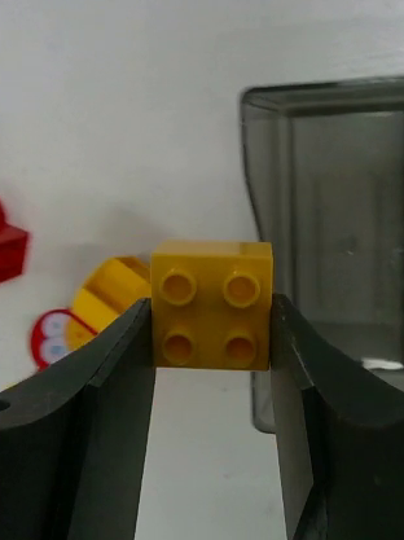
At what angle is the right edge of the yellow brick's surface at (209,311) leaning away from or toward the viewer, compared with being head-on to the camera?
6° toward the viewer

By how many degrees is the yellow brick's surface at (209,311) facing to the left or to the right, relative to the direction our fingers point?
4° to the left

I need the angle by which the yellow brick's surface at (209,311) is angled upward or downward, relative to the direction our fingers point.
42° upward

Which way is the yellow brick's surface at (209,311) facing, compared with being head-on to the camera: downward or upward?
Downward

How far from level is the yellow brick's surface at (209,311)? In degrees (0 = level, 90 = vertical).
14°

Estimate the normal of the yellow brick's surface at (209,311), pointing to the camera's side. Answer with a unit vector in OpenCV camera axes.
x=-0.12, y=0.19, z=-0.97

